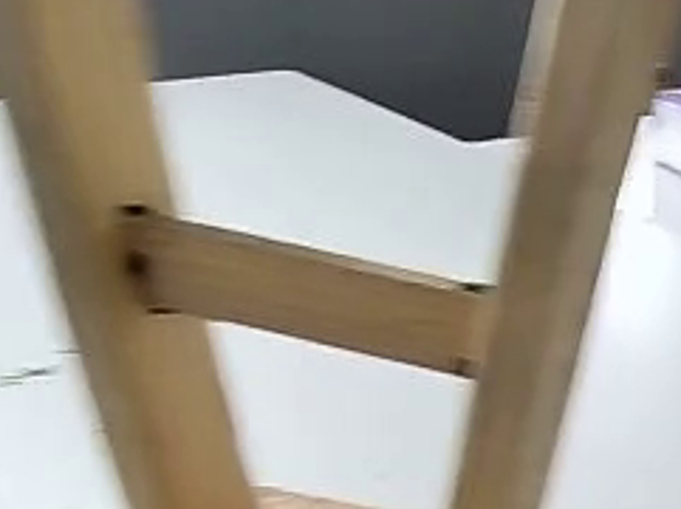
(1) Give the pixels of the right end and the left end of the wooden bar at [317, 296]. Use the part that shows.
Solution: [483, 332] and [122, 255]
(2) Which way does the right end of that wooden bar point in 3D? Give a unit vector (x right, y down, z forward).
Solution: x=0.87, y=0.14, z=-0.48
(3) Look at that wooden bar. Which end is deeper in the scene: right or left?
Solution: left
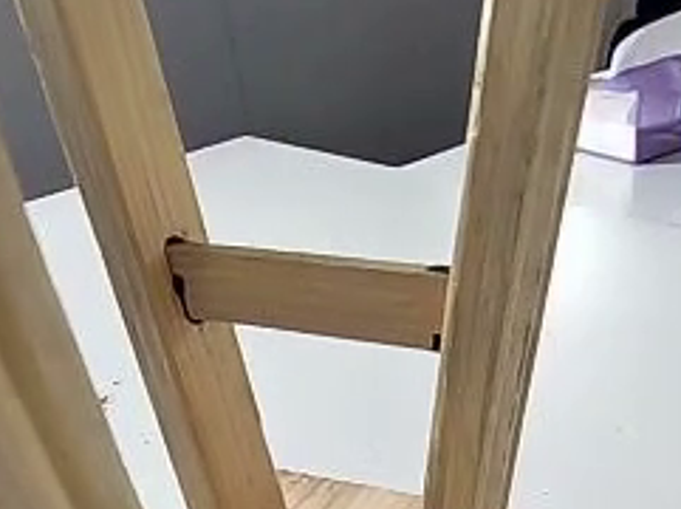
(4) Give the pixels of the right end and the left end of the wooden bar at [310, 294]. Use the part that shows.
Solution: [444, 308] and [167, 279]
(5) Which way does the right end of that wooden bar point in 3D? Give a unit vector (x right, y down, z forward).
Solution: x=0.88, y=0.06, z=-0.48
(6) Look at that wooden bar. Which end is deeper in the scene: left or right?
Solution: left
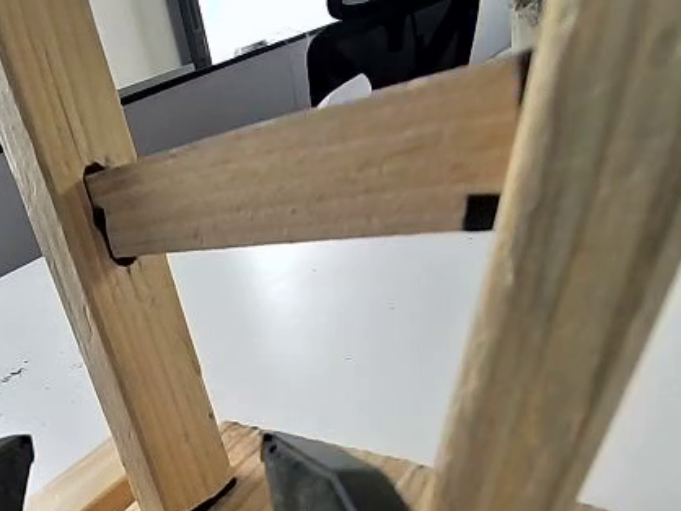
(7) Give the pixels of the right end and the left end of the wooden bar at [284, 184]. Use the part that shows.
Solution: [521, 141] and [95, 219]
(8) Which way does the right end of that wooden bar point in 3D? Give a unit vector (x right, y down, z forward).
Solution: x=0.85, y=0.01, z=-0.53
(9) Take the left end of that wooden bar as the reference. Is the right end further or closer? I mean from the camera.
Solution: closer
